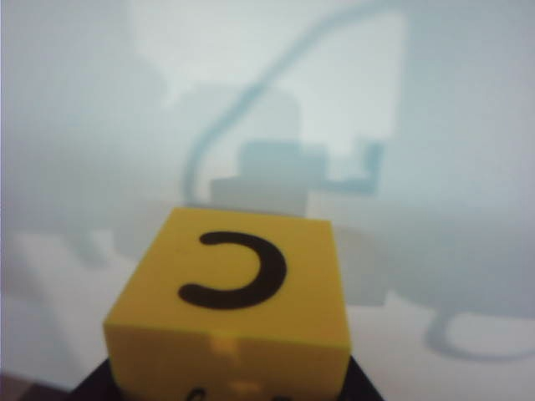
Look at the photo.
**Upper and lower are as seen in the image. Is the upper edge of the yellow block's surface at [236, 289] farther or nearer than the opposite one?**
farther

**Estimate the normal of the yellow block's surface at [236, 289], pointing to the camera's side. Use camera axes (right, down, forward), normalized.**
x=0.08, y=-0.88, z=-0.48

